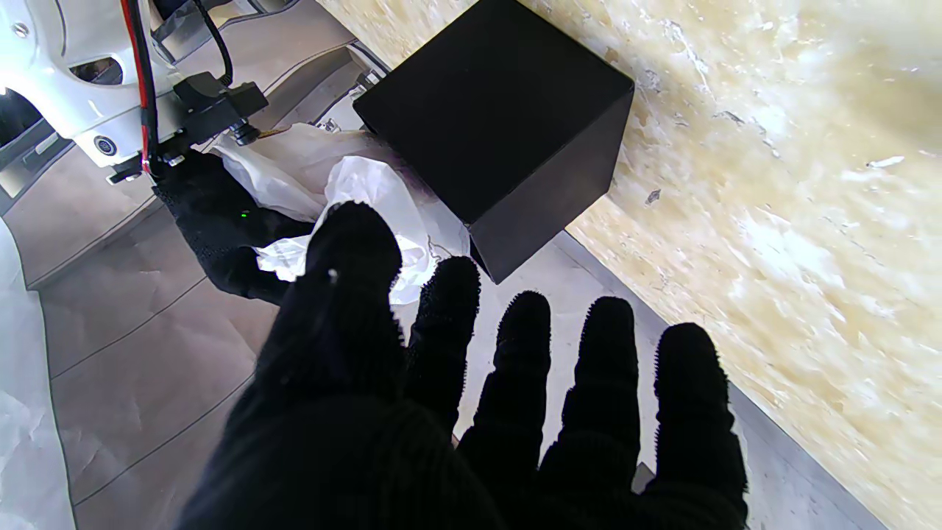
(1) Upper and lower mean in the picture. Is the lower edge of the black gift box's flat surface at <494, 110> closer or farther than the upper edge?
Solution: closer
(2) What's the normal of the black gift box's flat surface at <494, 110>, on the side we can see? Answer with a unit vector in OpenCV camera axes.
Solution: (-0.18, -0.30, -0.94)
